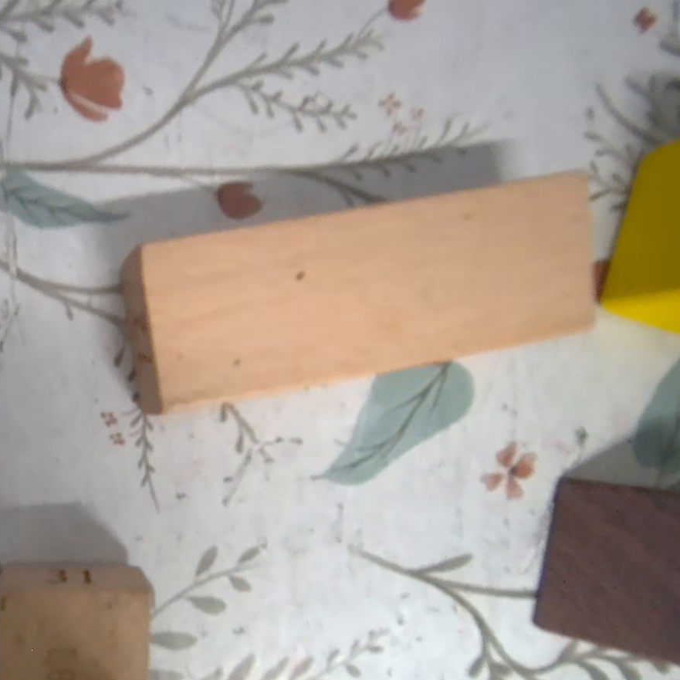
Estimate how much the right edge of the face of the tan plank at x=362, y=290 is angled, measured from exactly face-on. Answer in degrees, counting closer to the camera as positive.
-35
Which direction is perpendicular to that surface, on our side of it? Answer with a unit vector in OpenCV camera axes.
x=0.54, y=-0.09, z=-0.84
